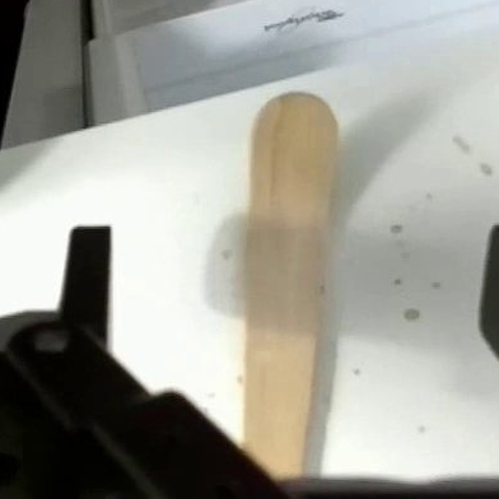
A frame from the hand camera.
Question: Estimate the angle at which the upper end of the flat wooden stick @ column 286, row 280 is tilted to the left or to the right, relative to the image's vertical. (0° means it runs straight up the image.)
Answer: To the right by 3°

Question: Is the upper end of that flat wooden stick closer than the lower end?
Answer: Yes

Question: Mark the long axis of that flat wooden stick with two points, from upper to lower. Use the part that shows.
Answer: column 297, row 93 and column 274, row 477

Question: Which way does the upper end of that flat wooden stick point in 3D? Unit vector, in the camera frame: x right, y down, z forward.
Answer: x=0.05, y=-0.91, z=-0.41

